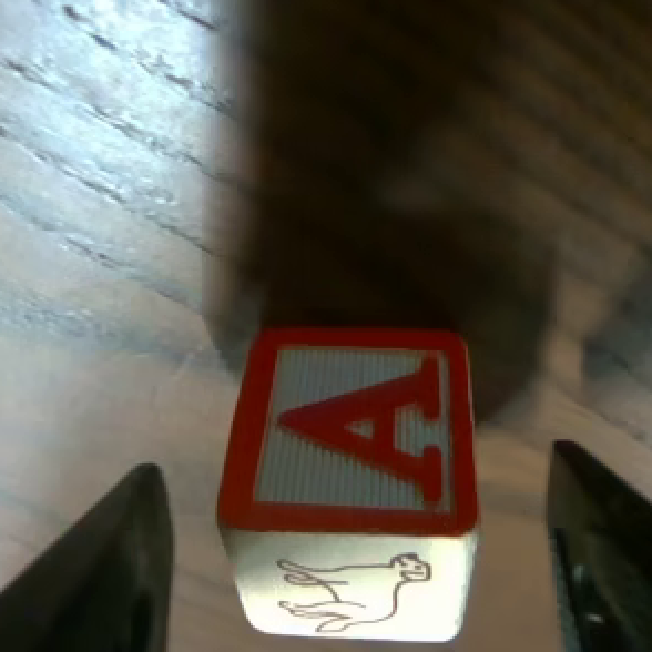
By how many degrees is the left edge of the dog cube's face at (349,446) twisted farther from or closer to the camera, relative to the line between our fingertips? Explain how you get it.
Normal (right, down, forward): (-0.04, -0.62, -0.79)
Line between the fingertips: (1.00, 0.01, -0.02)
Result: Farther by 2°.
